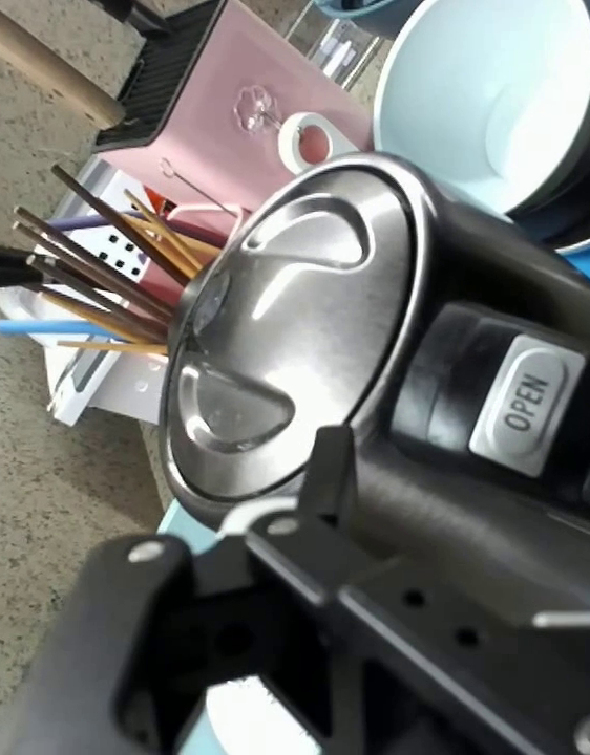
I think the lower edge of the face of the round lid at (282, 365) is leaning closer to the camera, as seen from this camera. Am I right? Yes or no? Yes
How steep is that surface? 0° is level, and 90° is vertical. 4 deg
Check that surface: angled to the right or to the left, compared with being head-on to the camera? Left
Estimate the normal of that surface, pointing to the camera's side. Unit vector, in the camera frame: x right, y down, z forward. (-0.74, -0.33, -0.59)
